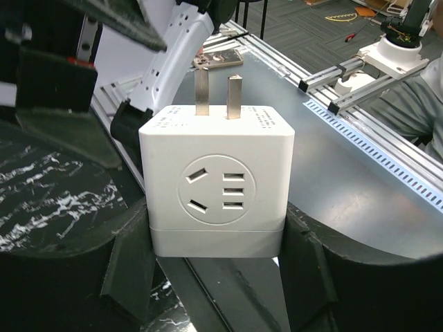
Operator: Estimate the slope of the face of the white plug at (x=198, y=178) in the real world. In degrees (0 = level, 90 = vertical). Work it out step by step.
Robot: Normal (right, down, forward): [-0.01, 0.37, -0.93]
Up: [0.05, -0.61, -0.79]
Result: 60 degrees
